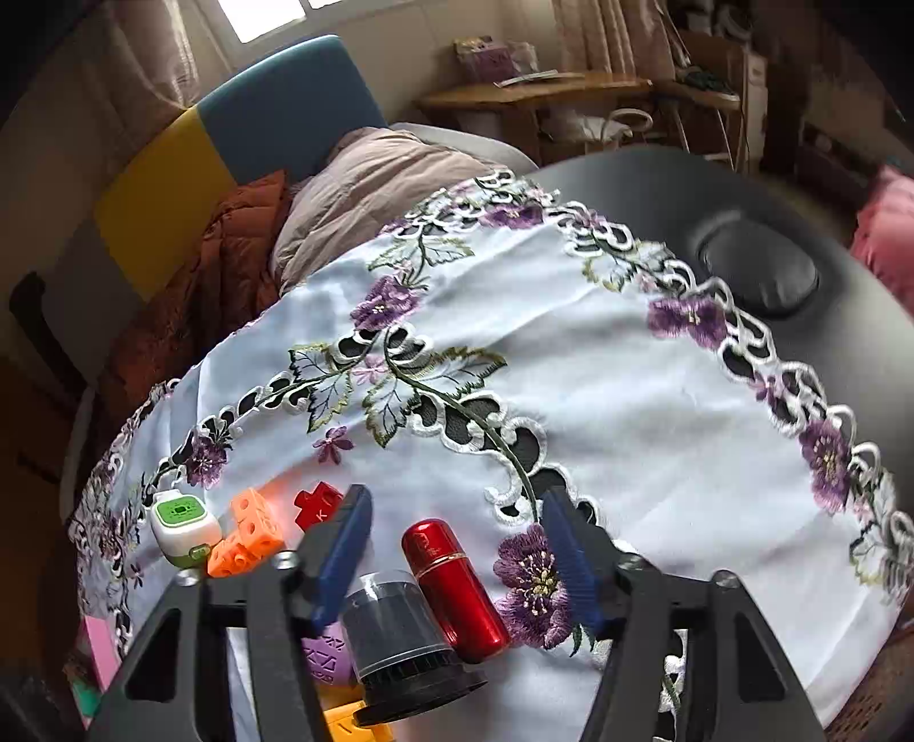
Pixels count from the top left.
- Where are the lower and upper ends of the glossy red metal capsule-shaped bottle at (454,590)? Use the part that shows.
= (491,656) and (419,521)
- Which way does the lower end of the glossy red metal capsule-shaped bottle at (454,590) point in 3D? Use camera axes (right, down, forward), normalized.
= (0.45, 0.64, -0.62)
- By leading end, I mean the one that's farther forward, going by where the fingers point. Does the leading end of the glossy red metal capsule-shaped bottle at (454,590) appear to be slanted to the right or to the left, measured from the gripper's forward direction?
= left
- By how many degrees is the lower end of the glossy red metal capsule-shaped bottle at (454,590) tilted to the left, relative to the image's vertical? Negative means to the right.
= -28
